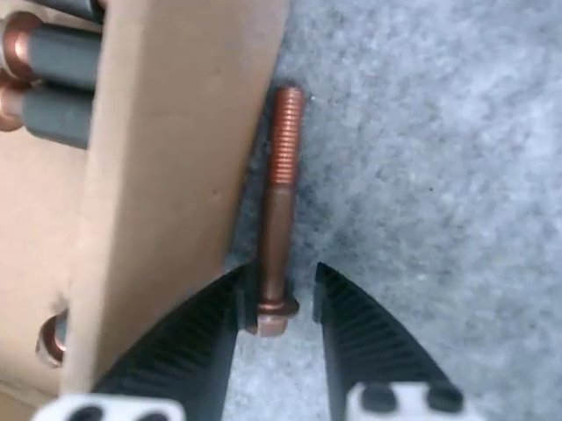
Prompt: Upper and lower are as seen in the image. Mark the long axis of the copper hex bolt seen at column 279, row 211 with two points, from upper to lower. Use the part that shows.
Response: column 289, row 86 and column 270, row 336

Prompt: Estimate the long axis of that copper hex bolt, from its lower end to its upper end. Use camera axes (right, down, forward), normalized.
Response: x=0.08, y=-0.99, z=-0.11

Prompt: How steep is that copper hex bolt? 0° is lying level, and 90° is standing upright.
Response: 7 deg

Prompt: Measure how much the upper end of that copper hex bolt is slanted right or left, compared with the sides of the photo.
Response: 4 deg right

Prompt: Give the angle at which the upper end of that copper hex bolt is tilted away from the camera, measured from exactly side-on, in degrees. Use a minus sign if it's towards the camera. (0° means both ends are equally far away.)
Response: -7

